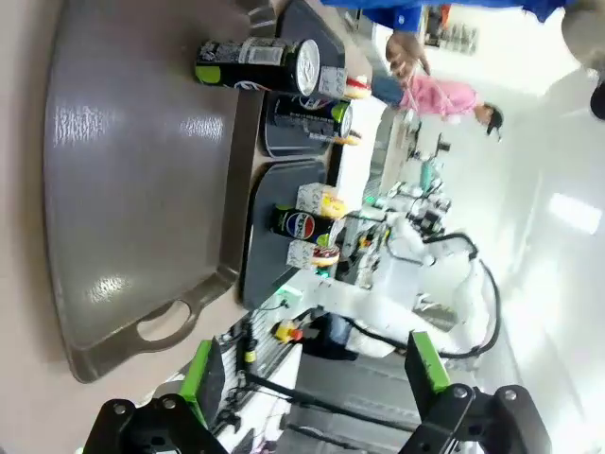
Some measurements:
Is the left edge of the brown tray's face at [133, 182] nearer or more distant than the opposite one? Nearer.
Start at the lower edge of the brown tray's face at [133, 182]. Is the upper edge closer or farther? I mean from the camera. Closer.
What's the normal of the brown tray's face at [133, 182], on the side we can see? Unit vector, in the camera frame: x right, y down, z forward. [0.92, 0.23, -0.31]
